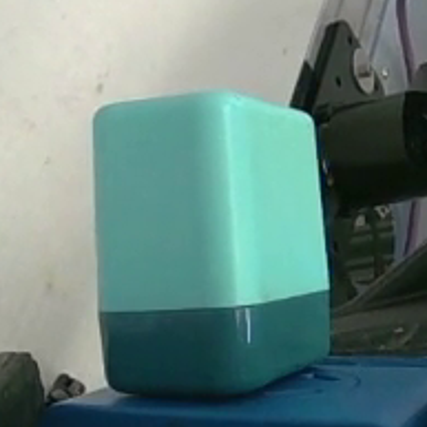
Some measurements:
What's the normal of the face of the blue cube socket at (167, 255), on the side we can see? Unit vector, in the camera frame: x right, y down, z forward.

x=-0.40, y=-0.21, z=-0.89

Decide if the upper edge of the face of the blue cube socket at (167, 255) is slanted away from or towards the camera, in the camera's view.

Away from the camera

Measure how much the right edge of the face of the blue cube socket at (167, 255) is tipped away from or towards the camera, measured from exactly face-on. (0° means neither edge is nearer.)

27° towards the camera

